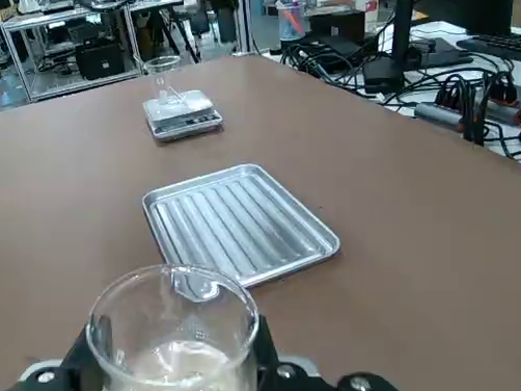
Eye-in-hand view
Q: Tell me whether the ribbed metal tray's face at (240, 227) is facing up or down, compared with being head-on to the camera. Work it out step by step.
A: Normal (right, down, forward): [-0.09, -0.84, -0.53]
Result: up
